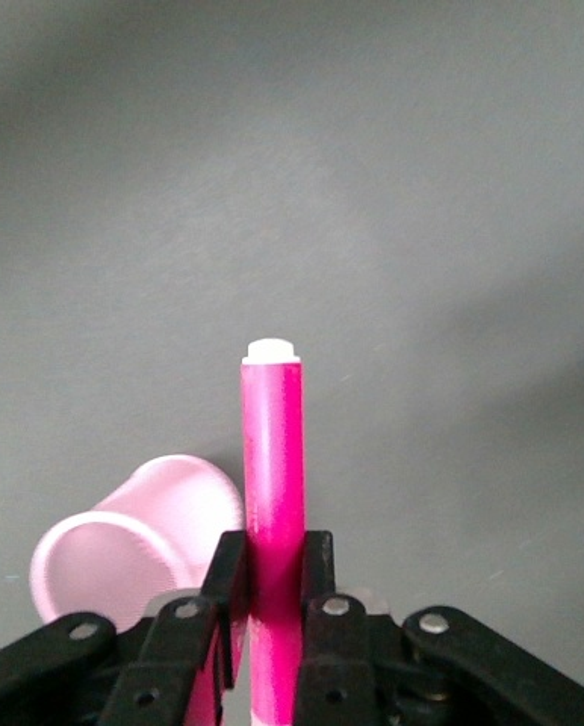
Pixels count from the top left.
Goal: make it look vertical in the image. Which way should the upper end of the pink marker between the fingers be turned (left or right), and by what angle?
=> 0 deg
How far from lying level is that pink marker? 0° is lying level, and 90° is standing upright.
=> 13 deg
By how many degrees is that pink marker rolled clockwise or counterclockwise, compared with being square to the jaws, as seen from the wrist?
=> 1 deg clockwise
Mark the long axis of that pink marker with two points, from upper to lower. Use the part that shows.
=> <274, 339> and <274, 725>
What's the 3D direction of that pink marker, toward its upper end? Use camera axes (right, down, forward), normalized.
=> (0.00, -1.00, 0.02)
